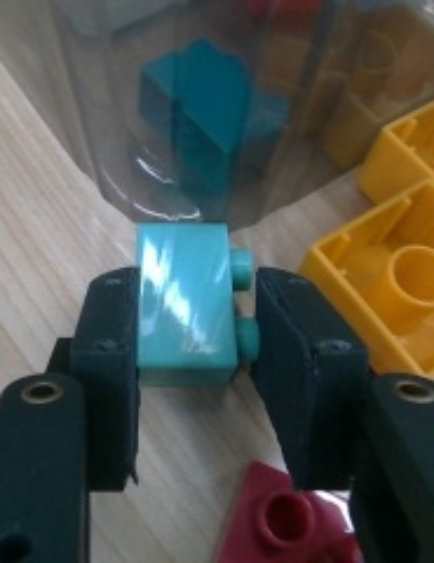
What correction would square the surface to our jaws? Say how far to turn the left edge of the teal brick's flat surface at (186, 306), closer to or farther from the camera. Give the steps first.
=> Normal (right, down, forward): (0.03, -0.47, -0.88)
Line between the fingertips: (0.99, 0.01, 0.13)
Result: Turn it 5° closer to the camera.
